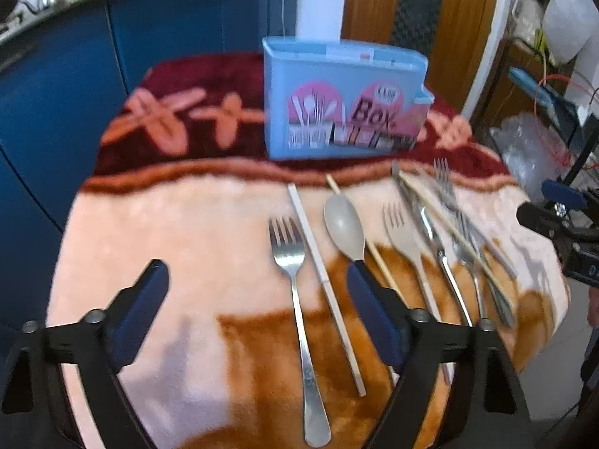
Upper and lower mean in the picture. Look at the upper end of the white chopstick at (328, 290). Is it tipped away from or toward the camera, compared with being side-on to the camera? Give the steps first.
Ends: upper (289, 184); lower (363, 396)
Axis, lower to upper (right, down, forward): (-0.30, -0.83, 0.47)
Result: Away from the camera
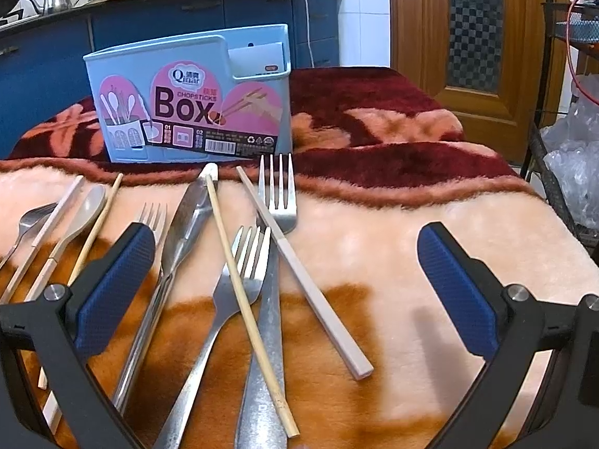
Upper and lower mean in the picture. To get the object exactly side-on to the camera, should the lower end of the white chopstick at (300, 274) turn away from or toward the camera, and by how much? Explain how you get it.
Ends: lower (367, 376); upper (238, 166)
Axis, upper to lower (right, down, forward): (0.40, 0.57, -0.71)
Result: Turn it 45 degrees away from the camera
